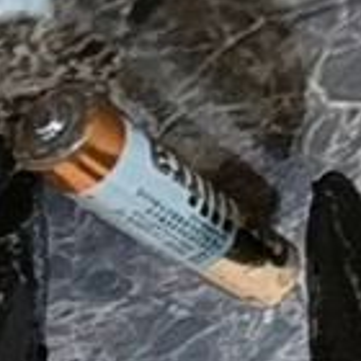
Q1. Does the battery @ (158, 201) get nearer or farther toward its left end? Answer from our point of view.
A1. Nearer

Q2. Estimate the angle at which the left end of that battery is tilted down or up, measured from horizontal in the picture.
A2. Up by 35°

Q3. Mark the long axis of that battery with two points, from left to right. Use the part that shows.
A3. (30, 107) and (292, 290)

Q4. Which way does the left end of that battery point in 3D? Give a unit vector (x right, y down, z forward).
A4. (-0.57, -0.44, -0.69)

